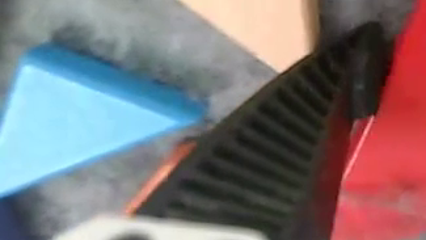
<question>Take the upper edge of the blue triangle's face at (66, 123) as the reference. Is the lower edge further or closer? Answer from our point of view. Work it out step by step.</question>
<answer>Normal (right, down, forward): (-0.25, 0.52, -0.82)
Result: further</answer>
